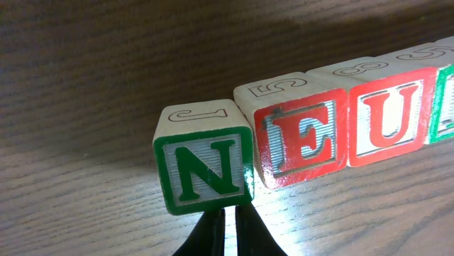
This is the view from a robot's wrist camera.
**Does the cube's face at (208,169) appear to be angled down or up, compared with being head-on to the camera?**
Down

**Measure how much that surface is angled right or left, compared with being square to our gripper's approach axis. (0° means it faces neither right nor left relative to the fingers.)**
Right by 8°

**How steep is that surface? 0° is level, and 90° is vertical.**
5°

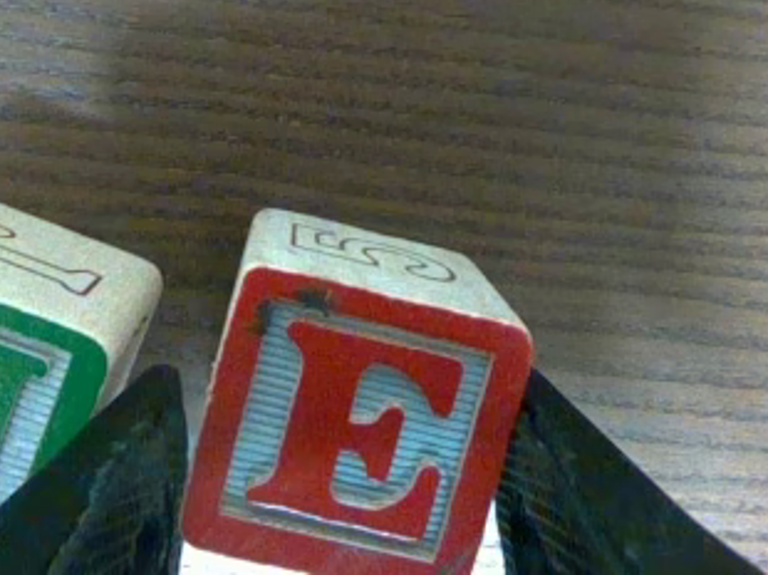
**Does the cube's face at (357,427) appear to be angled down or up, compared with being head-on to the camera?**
Down

